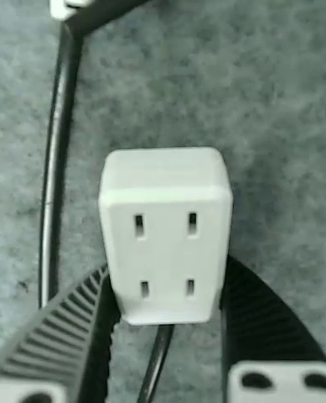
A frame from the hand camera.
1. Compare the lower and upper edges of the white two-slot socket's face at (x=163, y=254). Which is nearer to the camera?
upper
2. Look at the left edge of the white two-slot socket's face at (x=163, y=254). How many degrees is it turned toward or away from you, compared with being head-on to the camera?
3 degrees away
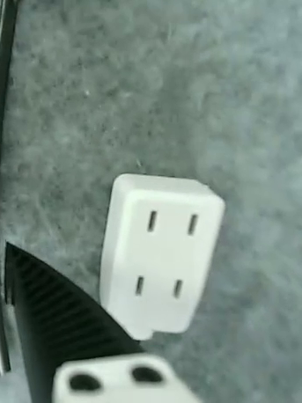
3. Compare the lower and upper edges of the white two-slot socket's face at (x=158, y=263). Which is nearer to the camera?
upper
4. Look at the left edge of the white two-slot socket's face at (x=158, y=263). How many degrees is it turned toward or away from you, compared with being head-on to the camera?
17 degrees toward
